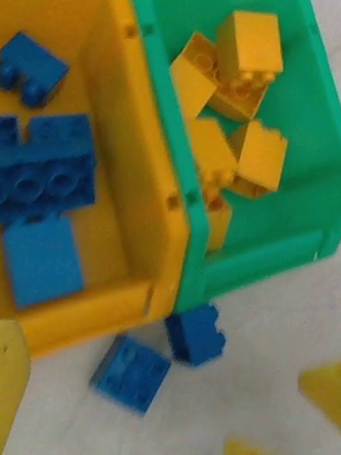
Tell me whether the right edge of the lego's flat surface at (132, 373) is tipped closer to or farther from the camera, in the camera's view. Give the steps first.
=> Normal (right, down, forward): (0.34, -0.13, -0.93)
Result: Farther.
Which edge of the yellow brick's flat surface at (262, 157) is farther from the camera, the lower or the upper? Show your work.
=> Normal (right, down, forward): (0.36, -0.13, -0.92)
Result: Upper.
